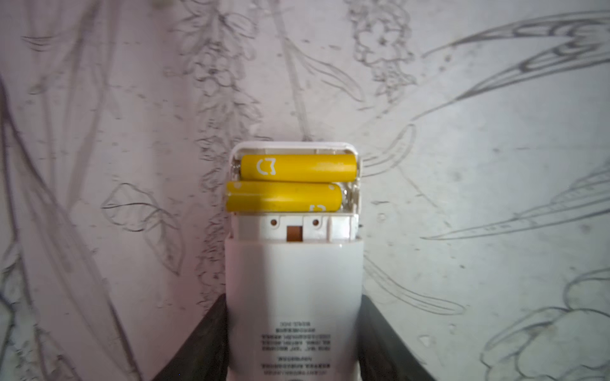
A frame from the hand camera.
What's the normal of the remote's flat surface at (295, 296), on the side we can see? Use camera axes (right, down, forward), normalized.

(0.09, 0.06, -0.99)

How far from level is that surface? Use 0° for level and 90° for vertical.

14 degrees

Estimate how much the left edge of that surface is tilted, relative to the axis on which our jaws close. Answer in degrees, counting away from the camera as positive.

-1

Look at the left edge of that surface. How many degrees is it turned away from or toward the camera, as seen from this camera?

Toward the camera by 3 degrees

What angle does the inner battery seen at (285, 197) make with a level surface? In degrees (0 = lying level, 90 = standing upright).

15 degrees

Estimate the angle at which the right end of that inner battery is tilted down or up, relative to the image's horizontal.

0 degrees

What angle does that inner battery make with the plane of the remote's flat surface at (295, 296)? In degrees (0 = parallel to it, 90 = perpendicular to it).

2 degrees

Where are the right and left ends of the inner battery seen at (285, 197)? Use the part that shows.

(342, 197) and (226, 197)

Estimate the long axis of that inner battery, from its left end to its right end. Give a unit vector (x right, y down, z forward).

(0.99, 0.00, 0.13)

